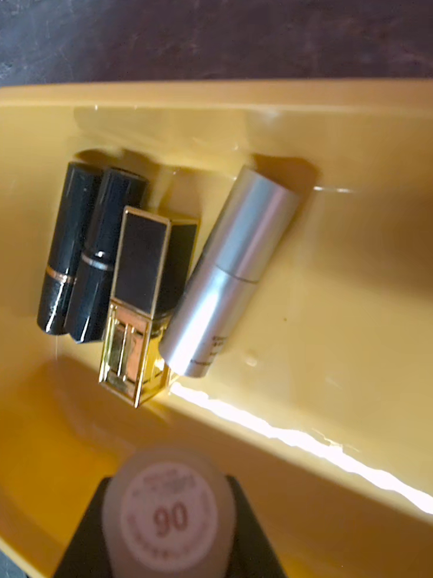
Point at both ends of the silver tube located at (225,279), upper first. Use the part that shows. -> (273,180) and (178,374)
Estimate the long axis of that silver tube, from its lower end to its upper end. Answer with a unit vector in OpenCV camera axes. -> (0.44, -0.84, -0.31)
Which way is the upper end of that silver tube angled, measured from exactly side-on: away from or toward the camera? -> toward the camera
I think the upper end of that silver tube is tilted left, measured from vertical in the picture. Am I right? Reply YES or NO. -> NO
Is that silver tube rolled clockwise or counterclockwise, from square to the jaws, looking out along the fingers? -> clockwise
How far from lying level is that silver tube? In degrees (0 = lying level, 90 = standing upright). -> 2 degrees
